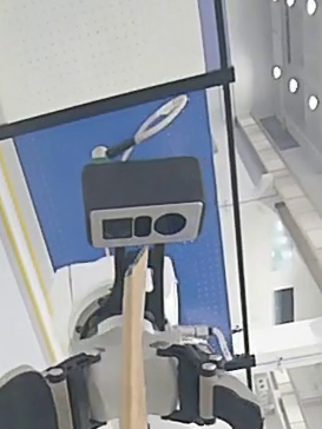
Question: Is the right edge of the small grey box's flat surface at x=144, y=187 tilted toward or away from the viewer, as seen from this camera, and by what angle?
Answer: away by 1 deg

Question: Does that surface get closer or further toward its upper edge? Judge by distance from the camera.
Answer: further

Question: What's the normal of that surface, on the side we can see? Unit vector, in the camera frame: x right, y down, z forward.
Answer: x=0.04, y=-0.57, z=-0.82

